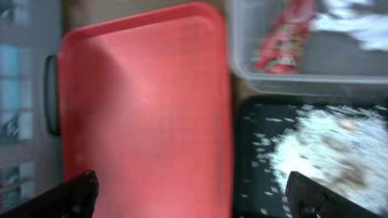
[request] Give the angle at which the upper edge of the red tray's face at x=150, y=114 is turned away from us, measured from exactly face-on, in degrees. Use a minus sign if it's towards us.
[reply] -3
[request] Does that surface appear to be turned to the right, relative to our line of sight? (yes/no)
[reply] No
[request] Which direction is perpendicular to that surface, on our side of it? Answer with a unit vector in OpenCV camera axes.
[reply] (-0.29, 0.02, -0.96)
